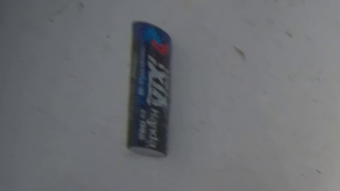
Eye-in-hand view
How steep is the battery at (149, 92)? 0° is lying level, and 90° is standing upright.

0 degrees

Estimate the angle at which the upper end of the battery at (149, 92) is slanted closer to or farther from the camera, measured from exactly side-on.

farther from the camera by 22 degrees

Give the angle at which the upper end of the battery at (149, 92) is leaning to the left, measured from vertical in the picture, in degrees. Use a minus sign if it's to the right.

-3

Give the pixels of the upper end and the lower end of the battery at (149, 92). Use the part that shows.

(153, 24) and (146, 155)

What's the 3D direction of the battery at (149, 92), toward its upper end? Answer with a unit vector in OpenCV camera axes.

x=0.17, y=-0.91, z=0.37

